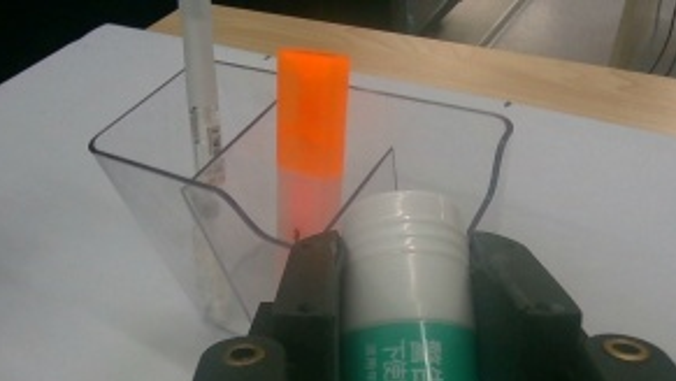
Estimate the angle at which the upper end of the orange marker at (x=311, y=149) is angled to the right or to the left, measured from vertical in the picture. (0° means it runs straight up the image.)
3° to the right

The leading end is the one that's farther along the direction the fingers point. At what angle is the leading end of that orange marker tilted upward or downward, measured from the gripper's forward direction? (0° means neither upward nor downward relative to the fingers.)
74° downward

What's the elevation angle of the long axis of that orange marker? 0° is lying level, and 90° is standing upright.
69°

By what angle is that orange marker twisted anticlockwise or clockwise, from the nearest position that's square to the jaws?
6° clockwise

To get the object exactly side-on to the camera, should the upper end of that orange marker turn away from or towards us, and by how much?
turn it 21° away from us

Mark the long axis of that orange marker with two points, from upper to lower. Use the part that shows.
(x=316, y=51) and (x=306, y=239)

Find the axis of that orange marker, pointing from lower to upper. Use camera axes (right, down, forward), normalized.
(0.08, -0.91, -0.42)

